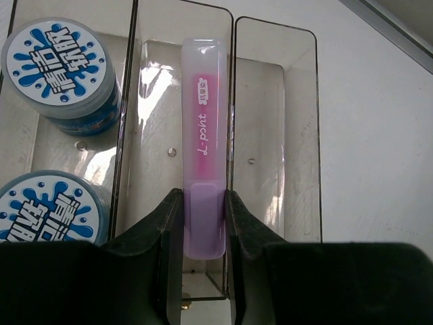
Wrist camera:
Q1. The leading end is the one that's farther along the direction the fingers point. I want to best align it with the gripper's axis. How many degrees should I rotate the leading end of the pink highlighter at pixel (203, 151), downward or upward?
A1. Turn it down by 41°

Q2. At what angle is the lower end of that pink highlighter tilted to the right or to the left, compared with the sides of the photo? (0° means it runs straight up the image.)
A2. 0°

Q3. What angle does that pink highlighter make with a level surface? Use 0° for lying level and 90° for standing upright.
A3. 10°

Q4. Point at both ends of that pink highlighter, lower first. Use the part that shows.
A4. (203, 259) and (203, 39)

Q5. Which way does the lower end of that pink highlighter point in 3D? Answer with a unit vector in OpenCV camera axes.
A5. [0.00, 1.00, 0.02]

